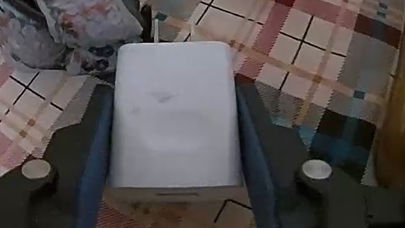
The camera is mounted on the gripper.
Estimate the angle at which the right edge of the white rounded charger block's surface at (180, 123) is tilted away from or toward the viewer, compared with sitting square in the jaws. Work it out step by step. Normal (right, down, forward): [0.00, -0.39, -0.92]
Line between the fingertips: [1.00, -0.01, 0.08]
Result: Toward the viewer by 4 degrees
